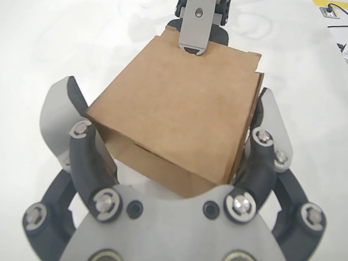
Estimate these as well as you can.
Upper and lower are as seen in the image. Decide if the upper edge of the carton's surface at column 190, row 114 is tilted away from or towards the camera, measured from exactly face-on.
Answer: away
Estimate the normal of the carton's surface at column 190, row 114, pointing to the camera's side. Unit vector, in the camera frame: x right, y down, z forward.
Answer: (0.06, -0.32, -0.95)
